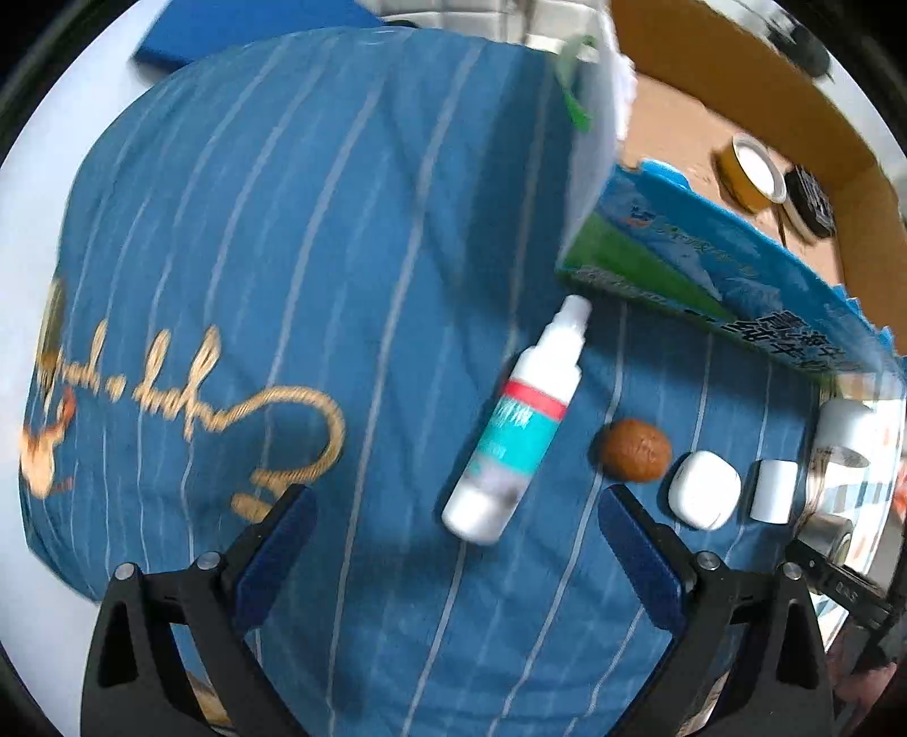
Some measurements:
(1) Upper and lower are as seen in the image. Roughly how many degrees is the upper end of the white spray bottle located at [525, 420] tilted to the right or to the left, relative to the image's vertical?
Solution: Right by 26 deg.
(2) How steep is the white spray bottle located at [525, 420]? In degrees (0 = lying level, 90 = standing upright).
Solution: 1 deg.
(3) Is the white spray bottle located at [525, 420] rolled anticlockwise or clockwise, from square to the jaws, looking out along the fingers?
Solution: Clockwise.
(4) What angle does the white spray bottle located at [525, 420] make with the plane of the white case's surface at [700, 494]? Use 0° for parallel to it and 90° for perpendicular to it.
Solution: 1 deg.
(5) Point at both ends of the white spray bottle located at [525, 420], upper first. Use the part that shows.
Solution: [580, 296] and [462, 540]
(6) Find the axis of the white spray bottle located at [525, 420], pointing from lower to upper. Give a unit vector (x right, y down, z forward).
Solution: [0.43, -0.90, 0.01]
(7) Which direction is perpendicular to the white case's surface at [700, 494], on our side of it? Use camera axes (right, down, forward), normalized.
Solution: [-0.14, -0.11, -0.99]
